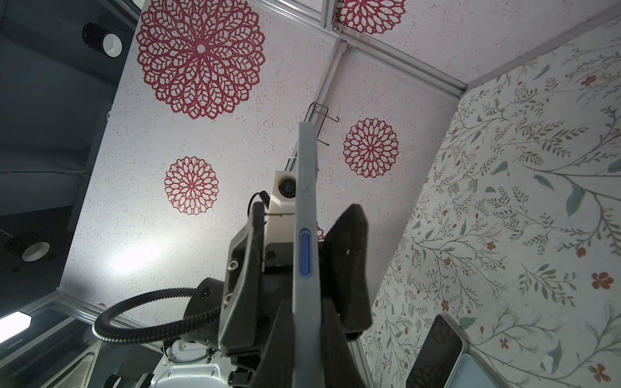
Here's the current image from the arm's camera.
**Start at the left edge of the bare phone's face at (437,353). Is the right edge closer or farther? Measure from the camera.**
closer

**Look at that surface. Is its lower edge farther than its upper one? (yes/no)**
no

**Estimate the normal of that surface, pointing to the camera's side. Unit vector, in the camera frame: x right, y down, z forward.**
(-0.94, -0.35, -0.06)

